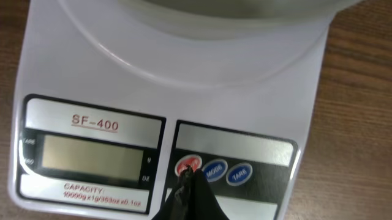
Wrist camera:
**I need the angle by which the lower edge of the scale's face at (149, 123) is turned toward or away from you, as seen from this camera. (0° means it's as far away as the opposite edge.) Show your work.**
Normal (right, down, forward): (0.08, 0.12, -0.99)
Result: 11° away from me

